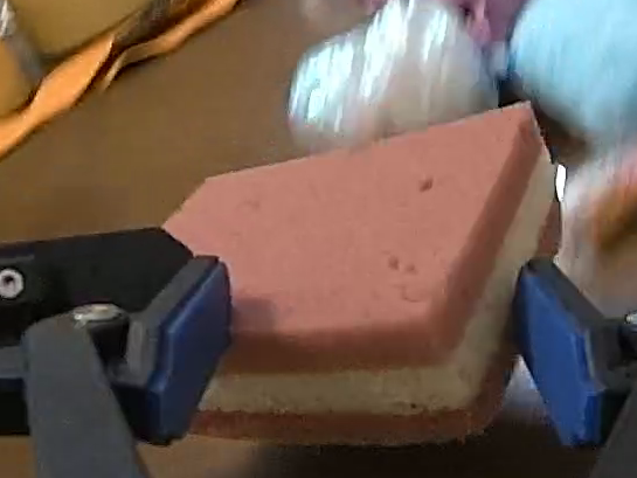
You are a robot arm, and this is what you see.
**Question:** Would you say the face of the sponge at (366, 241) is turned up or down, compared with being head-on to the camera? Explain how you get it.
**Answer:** Normal (right, down, forward): x=-0.38, y=-0.75, z=-0.54
Result: Up

